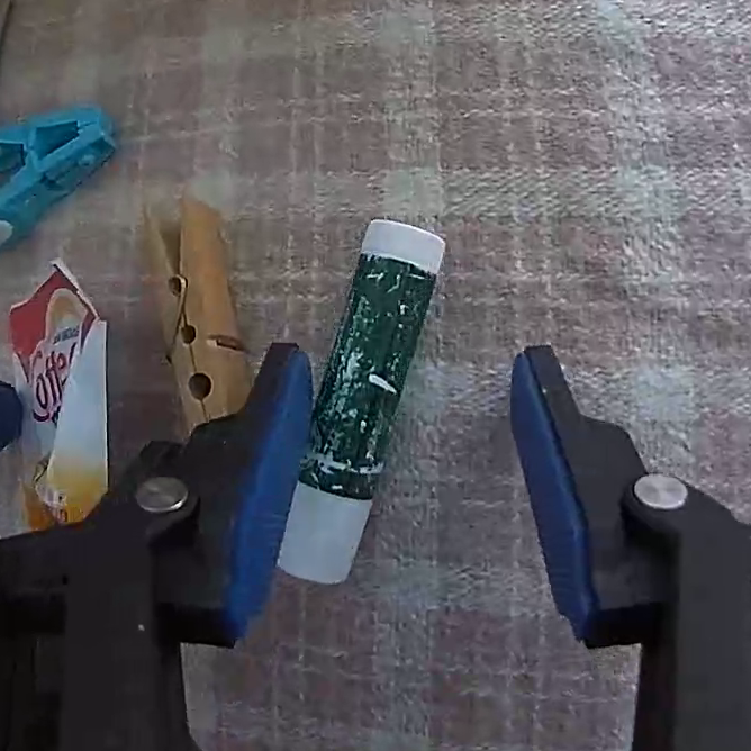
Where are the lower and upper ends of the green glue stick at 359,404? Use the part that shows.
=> 311,581 and 407,225
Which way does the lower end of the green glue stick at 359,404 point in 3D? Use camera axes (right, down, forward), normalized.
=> (-0.26, 0.97, 0.03)
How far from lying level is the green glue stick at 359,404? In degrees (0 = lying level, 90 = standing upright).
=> 0 degrees
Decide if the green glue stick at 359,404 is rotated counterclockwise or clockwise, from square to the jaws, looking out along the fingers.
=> CW
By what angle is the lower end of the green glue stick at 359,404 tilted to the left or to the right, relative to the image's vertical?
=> 15 degrees left
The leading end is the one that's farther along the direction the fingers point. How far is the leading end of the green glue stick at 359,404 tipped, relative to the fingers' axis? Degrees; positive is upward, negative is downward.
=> 60
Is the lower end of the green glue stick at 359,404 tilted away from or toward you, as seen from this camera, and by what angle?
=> 5 degrees away
